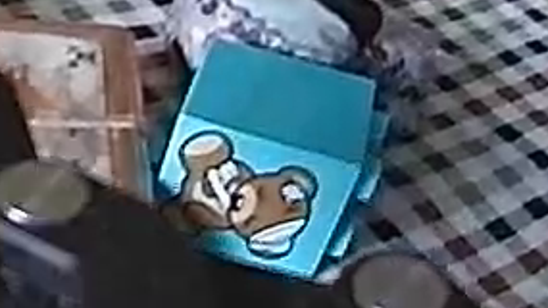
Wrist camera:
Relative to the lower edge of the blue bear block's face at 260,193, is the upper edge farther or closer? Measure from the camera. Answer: closer
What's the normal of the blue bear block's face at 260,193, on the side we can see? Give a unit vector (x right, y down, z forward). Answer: x=-0.12, y=0.54, z=-0.83
